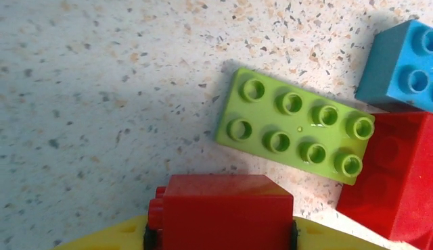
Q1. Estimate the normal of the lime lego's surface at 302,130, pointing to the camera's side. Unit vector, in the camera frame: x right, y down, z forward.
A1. [0.14, 0.01, -0.99]

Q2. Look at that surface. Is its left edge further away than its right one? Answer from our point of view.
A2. nope

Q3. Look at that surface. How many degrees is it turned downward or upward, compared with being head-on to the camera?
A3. 2 deg downward

